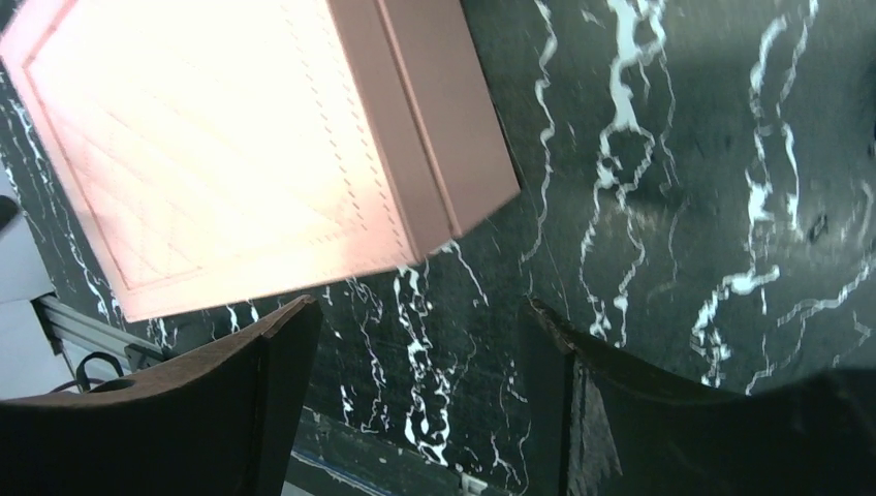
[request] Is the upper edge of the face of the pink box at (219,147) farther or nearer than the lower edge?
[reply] Nearer
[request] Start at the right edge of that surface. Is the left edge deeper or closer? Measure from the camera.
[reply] Deeper
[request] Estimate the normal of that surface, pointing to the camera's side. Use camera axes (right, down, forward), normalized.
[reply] (-0.47, 0.28, -0.84)
